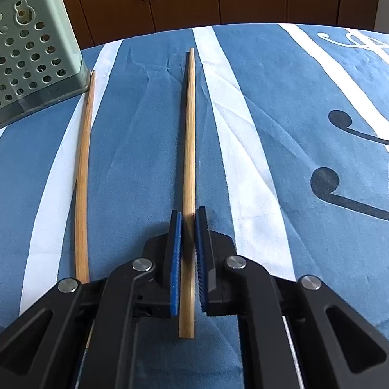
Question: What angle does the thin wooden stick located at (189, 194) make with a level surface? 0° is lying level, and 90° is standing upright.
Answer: 0 degrees

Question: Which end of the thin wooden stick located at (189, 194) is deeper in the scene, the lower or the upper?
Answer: upper

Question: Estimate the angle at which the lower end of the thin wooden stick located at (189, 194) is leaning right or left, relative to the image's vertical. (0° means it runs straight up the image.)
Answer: 1 degree left

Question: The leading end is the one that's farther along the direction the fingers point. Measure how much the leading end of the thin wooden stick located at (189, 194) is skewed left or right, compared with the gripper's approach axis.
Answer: 1 degree right

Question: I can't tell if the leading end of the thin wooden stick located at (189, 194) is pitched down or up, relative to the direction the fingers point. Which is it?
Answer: up

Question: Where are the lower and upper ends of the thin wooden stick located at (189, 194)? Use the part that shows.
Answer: (186, 338) and (191, 47)

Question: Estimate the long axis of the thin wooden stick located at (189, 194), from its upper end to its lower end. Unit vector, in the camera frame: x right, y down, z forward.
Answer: (0.00, 0.86, -0.51)

